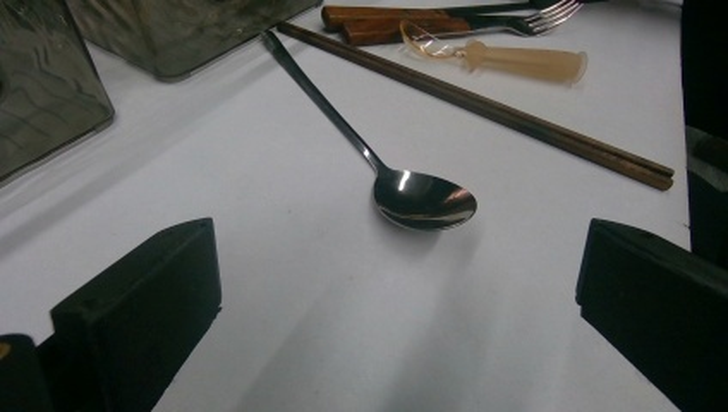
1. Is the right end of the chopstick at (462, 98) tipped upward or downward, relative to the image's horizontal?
downward
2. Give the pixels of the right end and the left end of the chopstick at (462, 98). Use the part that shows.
(672, 182) and (277, 25)
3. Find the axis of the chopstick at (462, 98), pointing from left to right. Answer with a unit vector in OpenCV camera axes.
[0.88, 0.43, -0.20]
